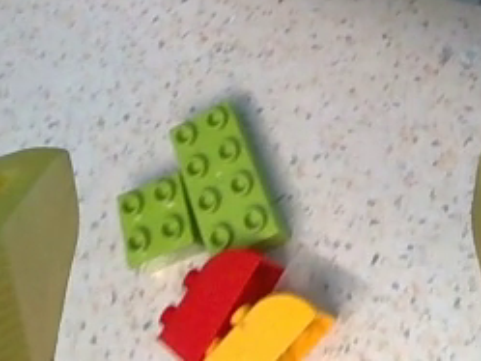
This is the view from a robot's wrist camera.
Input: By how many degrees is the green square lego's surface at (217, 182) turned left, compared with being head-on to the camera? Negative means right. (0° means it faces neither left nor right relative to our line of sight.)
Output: 21
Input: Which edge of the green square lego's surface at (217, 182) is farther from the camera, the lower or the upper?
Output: Upper
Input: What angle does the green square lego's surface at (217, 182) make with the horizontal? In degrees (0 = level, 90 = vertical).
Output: 1 degree
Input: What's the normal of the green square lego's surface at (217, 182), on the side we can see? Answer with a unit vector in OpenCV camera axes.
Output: x=-0.33, y=-0.22, z=-0.92
